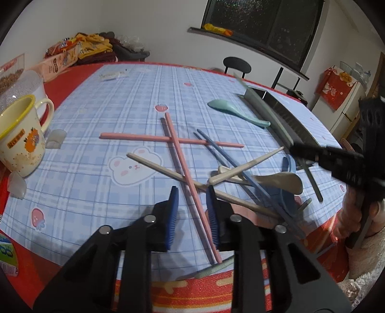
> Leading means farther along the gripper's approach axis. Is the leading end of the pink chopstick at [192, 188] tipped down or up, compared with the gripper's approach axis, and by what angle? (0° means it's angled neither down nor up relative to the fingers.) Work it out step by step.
Ends: upper [166, 112]; lower [220, 263]
Axis, lower to upper (right, down, forward): (-0.31, -0.77, 0.55)
Fingers: (-0.01, -0.28, 0.96)
Result: 38 degrees up
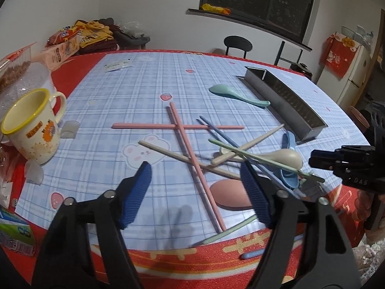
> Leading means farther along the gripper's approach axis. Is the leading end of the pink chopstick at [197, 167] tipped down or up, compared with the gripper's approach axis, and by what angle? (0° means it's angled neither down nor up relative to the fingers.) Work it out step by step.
Ends: upper [170, 101]; lower [225, 230]
Axis, lower to upper (right, down, forward): (-0.33, -0.76, 0.56)
Fingers: (0.01, -0.38, 0.92)
Result: 31 degrees up
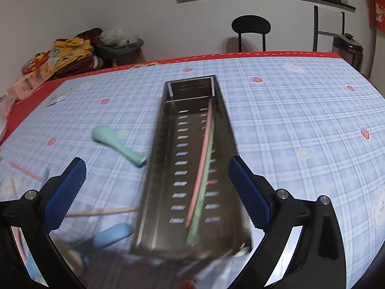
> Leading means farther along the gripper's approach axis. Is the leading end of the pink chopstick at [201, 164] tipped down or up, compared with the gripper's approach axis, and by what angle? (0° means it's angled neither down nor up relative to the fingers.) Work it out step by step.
Ends: upper [211, 99]; lower [186, 228]
Axis, lower to upper (right, down, forward): (0.17, -0.75, 0.64)
Fingers: (-0.20, -0.45, 0.87)
Result: 25 degrees up
